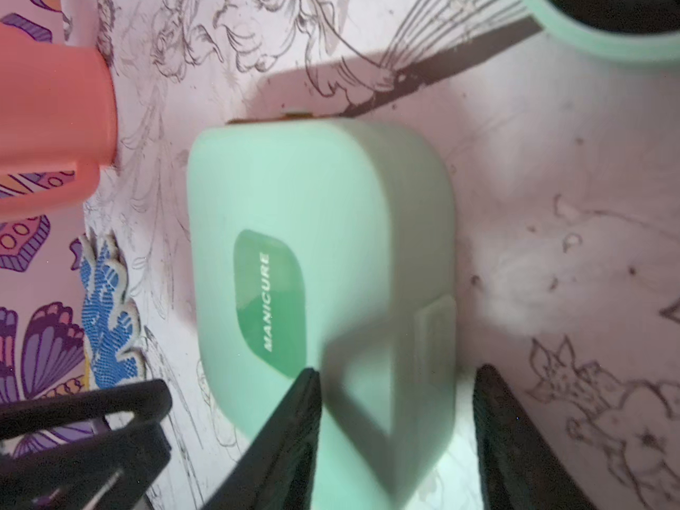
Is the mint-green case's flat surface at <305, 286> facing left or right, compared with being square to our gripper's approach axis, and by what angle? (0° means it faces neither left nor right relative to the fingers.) 39° left.
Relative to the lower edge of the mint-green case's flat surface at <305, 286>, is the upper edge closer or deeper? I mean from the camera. Closer.
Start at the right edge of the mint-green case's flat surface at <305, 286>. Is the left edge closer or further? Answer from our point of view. Further.
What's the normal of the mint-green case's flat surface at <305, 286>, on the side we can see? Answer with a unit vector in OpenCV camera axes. (-0.73, 0.24, -0.65)
